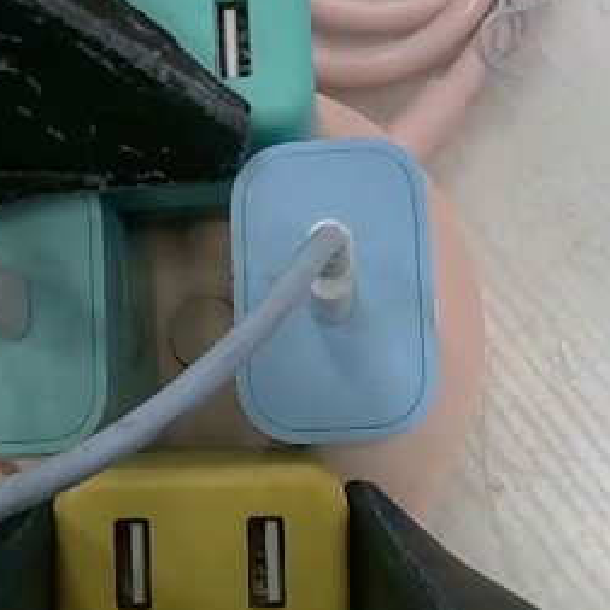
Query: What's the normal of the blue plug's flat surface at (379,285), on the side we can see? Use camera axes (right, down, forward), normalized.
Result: (0.01, -0.14, -0.99)
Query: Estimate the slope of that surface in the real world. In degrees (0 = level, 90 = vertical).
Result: 5°
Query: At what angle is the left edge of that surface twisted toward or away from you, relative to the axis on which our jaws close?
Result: away by 5°
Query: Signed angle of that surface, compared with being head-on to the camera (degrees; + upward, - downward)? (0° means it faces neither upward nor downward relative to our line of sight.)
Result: 9
